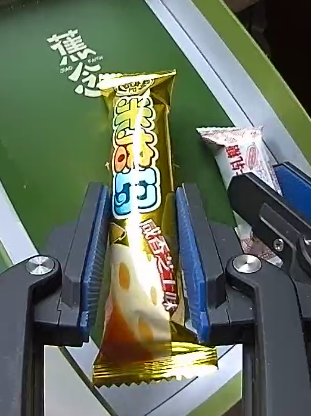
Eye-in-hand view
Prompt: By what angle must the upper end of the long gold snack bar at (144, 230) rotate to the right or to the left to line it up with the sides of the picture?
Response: Turn it to the right by 1°

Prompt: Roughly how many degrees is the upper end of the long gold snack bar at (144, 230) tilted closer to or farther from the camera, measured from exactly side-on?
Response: Farther from the camera by 18°

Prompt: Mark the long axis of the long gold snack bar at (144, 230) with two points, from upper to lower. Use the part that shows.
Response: (140, 72) and (147, 385)

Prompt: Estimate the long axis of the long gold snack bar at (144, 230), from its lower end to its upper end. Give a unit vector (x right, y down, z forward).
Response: [-0.04, -0.95, 0.32]

